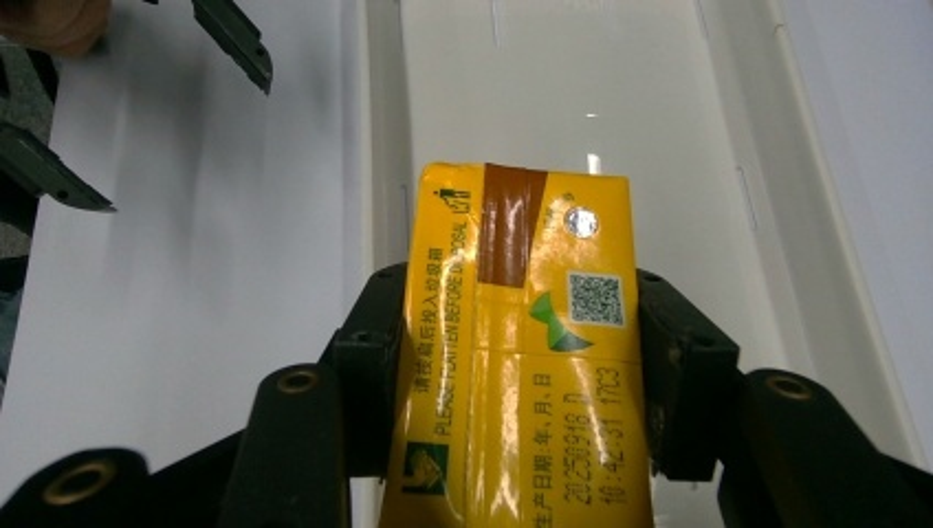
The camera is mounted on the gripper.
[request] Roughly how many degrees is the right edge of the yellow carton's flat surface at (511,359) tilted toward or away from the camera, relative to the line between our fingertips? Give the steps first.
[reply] Normal (right, down, forward): (0.00, -0.38, -0.93)
Line between the fingertips: (1.00, 0.01, 0.01)
Result: 0°
